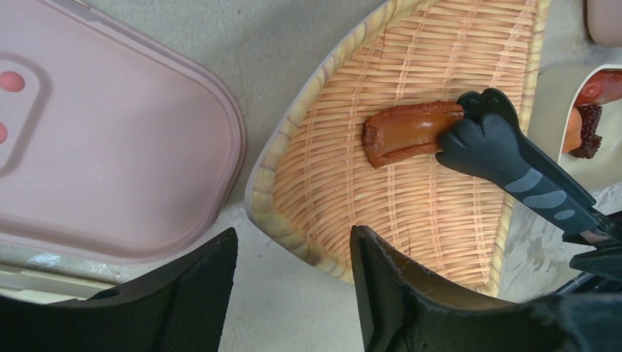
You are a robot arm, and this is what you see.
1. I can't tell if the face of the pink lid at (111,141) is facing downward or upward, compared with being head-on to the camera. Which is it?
downward
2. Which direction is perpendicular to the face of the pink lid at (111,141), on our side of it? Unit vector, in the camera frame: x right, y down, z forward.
[0.44, 0.24, -0.87]
